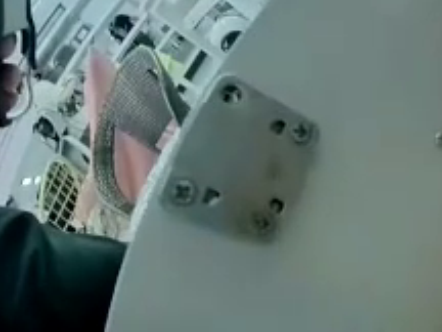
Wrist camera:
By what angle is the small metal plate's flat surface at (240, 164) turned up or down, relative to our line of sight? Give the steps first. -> Normal (right, down, forward): x=0.05, y=-0.07, z=-1.00
Result: Up by 4 degrees.
